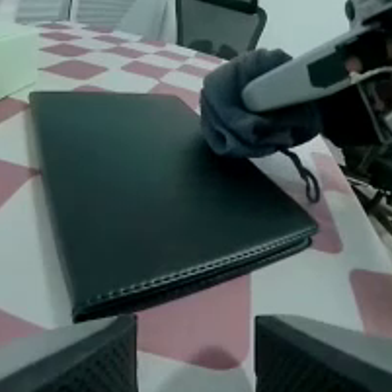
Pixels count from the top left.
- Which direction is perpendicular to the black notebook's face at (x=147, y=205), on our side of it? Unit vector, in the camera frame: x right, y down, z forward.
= (0.25, -0.77, -0.59)
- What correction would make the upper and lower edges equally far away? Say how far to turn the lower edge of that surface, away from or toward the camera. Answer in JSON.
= {"turn": "away", "degrees": 49}
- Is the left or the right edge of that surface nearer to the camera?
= left
